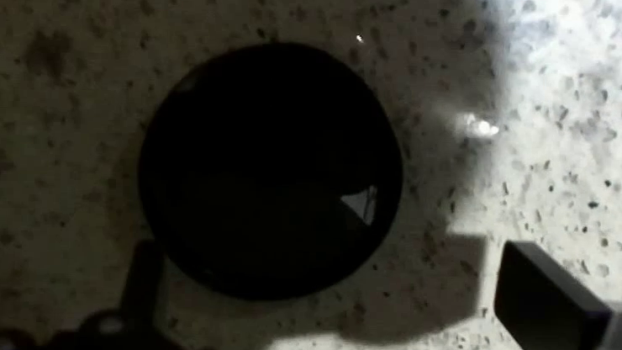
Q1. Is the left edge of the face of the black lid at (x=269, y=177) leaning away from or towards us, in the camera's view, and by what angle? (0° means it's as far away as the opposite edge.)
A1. 3 degrees towards

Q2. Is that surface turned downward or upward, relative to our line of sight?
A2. down

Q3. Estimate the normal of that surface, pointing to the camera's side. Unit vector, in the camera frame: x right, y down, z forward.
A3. [0.11, 0.22, -0.97]

